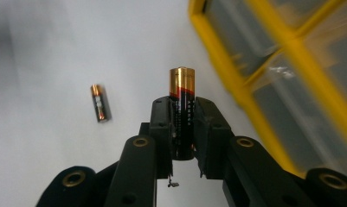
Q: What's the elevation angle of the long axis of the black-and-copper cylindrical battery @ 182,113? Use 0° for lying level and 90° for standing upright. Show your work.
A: Ends: lower 183,160; upper 182,67
Axis, upper to lower (right, down, forward): (0.01, 1.00, -0.02)
Up: (0.04, -0.29, -0.96)
Result: 16 deg
